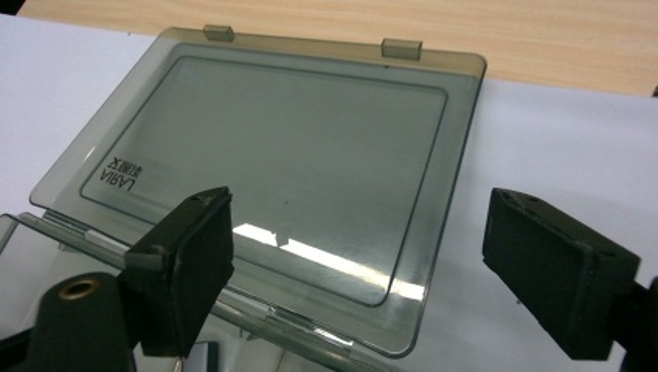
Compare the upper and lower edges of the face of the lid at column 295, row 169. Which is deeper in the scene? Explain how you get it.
Normal (right, down, forward): (-0.27, -0.31, -0.91)
Result: upper

